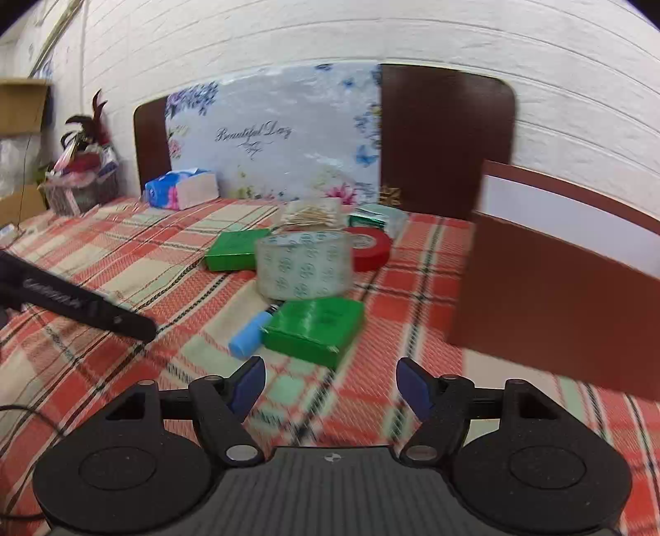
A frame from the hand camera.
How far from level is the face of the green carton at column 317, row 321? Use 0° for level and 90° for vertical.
0 deg
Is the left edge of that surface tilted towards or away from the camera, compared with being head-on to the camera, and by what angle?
3 deg away
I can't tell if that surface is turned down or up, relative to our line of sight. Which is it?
up
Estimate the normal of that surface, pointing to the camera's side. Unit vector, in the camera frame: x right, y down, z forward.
(-0.01, -0.87, -0.49)
